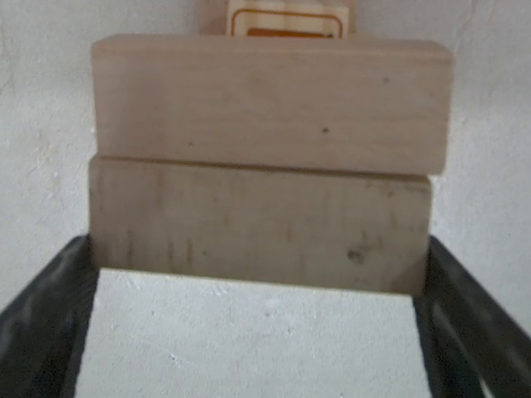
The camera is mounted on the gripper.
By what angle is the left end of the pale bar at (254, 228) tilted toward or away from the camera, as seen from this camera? away from the camera by 3 degrees
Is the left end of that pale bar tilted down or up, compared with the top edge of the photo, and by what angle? up by 5 degrees
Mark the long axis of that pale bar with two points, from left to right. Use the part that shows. (78, 212) and (435, 244)
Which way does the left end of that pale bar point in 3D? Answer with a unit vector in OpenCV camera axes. (-1.00, -0.07, 0.03)
